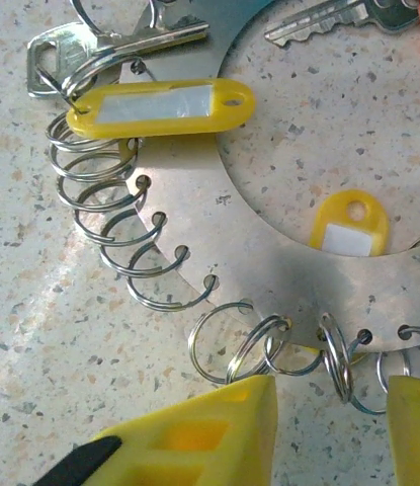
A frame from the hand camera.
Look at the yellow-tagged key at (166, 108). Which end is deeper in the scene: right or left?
the left end

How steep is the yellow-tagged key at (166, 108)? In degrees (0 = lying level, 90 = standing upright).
2 deg

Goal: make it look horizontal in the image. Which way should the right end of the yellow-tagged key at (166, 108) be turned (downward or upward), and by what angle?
turn it downward by 4 deg

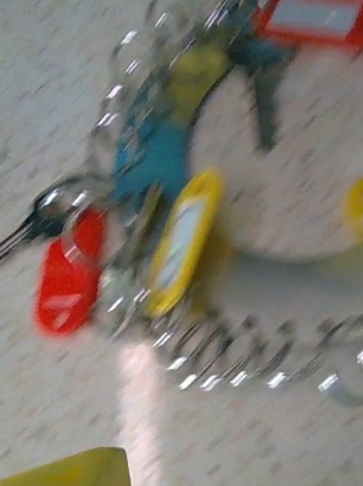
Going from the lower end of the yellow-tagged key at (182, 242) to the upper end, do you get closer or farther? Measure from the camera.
farther

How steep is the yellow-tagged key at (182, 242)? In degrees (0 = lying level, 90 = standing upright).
1 deg

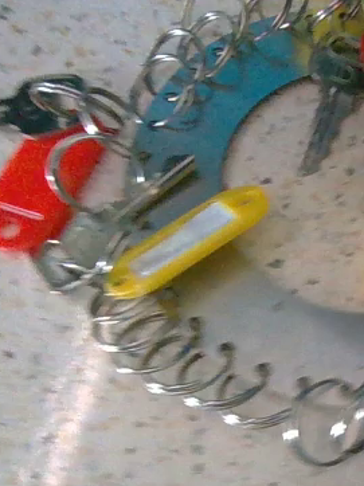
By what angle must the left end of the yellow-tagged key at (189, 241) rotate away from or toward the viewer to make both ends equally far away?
turn it away from the viewer by 2 deg

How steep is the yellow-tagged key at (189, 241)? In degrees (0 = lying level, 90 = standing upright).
2 deg

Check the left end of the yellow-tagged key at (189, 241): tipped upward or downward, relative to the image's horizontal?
downward

